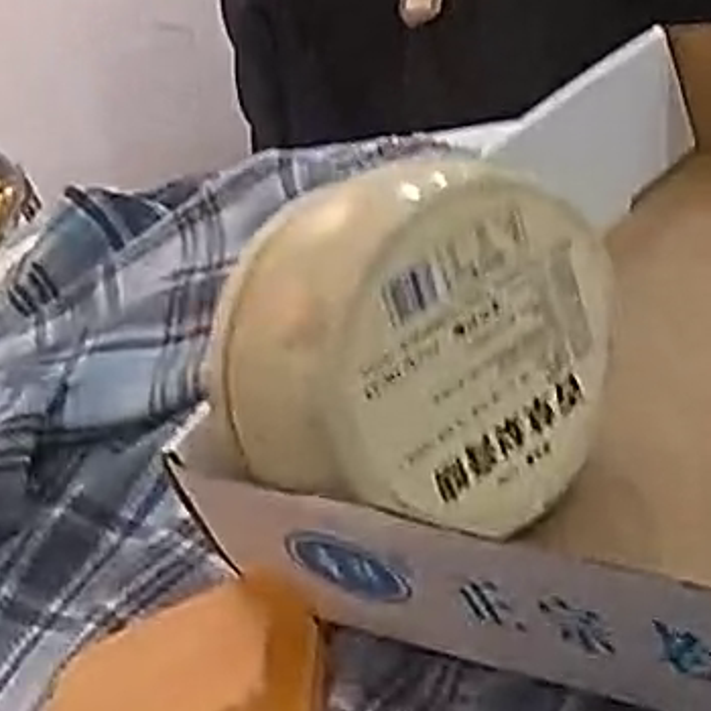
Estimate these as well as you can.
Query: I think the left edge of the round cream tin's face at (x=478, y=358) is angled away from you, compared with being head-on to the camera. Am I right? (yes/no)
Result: no
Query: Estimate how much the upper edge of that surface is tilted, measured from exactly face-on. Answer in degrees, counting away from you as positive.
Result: -4
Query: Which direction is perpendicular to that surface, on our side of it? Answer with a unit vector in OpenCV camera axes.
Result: [0.51, 0.05, -0.86]
